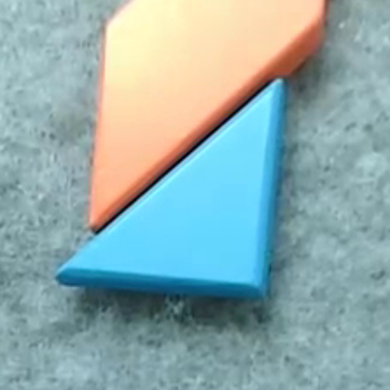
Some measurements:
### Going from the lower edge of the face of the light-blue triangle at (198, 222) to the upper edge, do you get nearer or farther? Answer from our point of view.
Farther

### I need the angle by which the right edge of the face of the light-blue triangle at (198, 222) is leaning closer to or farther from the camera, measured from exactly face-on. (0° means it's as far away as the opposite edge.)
7 deg closer to the camera

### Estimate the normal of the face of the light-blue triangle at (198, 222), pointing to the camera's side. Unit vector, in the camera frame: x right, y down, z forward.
[-0.12, -0.35, -0.93]

